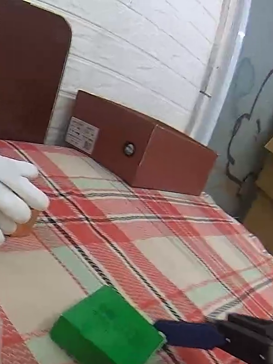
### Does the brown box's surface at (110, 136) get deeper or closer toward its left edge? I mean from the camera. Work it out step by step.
Normal (right, down, forward): (-0.56, -0.03, -0.83)
Result: Deeper.

